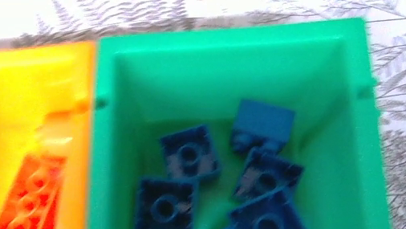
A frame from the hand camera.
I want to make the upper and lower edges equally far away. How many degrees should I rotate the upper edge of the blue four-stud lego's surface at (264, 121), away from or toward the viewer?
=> turn it 20° toward the viewer
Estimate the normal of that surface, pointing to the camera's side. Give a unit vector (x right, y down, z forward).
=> (0.00, -0.36, -0.93)
